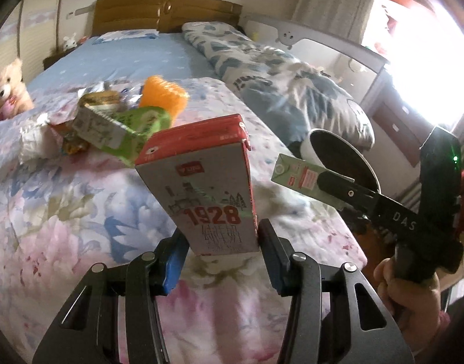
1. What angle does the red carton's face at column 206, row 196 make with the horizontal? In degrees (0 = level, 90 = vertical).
80°
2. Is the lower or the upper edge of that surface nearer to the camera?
The upper edge
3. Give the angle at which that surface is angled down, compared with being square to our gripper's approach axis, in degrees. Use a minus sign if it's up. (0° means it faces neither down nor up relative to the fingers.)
24
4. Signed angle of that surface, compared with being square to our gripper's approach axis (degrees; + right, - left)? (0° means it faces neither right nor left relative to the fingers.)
0
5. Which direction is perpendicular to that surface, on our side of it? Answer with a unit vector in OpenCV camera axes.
x=0.04, y=0.65, z=-0.76
